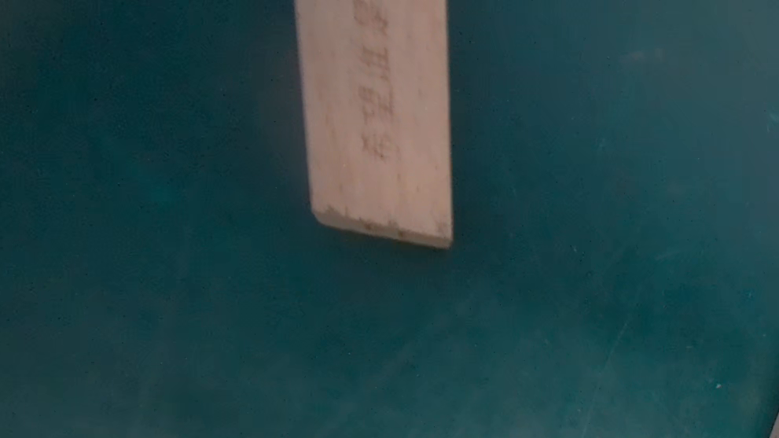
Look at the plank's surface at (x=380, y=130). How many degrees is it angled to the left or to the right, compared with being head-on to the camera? 7° right.
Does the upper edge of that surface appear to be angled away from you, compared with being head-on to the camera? Yes.
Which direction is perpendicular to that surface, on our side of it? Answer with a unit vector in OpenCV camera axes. (0.12, -0.13, -0.98)
